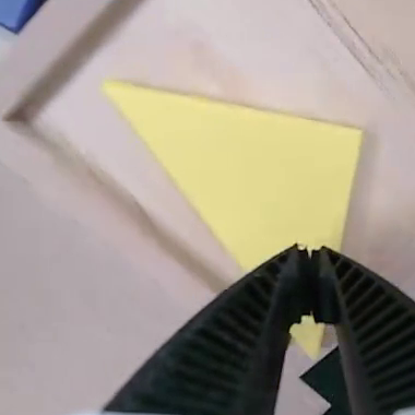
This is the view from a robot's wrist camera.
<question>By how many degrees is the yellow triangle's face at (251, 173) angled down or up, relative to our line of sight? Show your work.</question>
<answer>Normal (right, down, forward): x=-0.18, y=0.37, z=-0.91
Result: Down by 18 degrees</answer>
